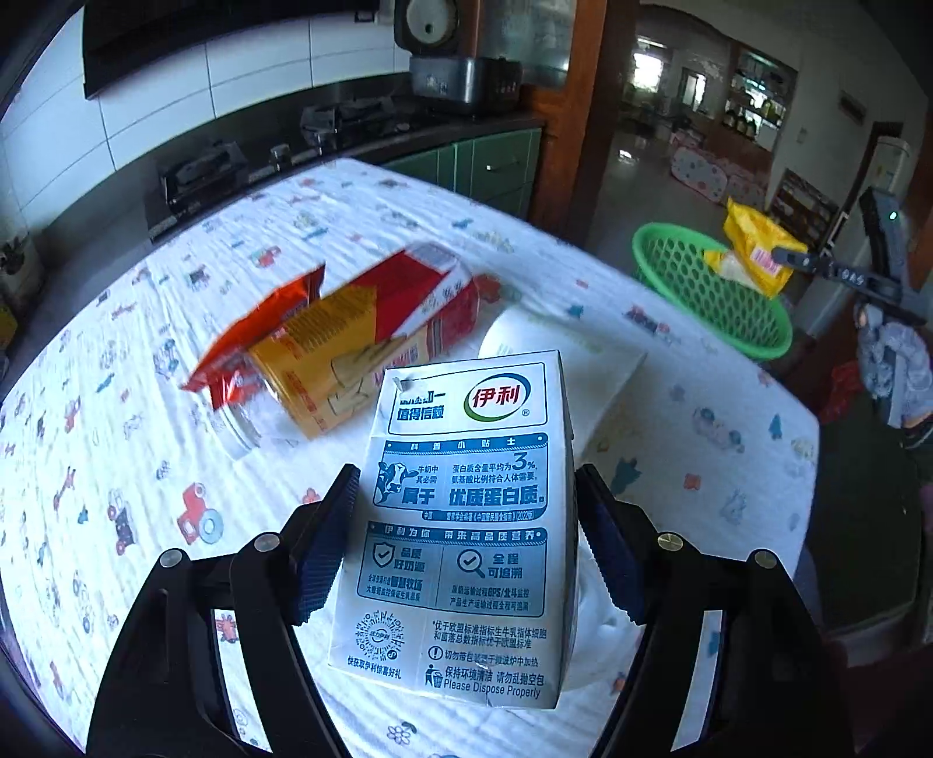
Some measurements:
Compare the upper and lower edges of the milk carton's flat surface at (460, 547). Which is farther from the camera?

Upper

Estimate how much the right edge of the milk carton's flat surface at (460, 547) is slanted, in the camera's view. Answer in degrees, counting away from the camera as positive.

-16

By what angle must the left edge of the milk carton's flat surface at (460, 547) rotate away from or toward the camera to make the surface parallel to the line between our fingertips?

Turn it toward the camera by 15°

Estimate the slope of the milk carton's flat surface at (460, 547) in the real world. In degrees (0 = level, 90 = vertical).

18°

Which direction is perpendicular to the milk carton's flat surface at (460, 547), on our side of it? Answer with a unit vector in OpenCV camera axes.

x=-0.25, y=-0.64, z=-0.73

